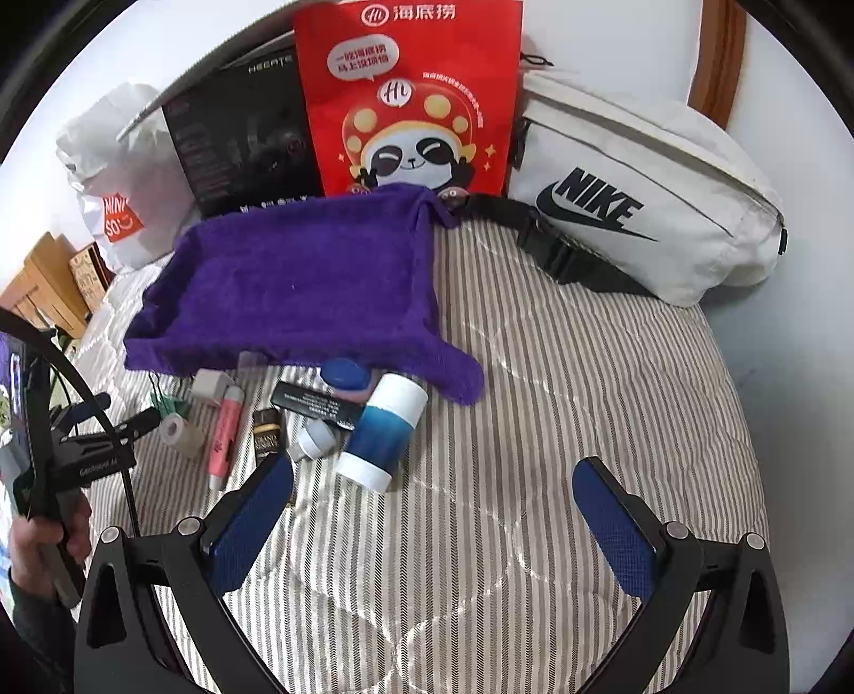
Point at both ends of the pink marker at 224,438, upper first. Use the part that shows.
237,386 and 214,491
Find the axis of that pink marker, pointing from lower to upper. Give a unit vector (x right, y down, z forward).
x=0.03, y=-0.83, z=0.55
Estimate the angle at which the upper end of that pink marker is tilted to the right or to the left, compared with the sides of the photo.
12 degrees to the right.
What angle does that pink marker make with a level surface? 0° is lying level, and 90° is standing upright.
1 degree.
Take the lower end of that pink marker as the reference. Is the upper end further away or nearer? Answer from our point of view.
Further away.
